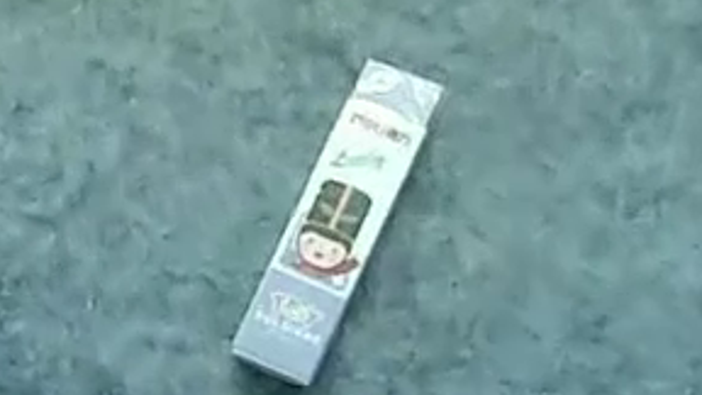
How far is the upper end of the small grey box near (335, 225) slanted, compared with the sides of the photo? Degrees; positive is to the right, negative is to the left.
25
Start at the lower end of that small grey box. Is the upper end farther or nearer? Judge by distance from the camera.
farther
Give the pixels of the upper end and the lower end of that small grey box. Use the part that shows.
(406, 70) and (268, 373)
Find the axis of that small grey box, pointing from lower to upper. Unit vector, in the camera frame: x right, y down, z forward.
(0.39, -0.90, 0.22)
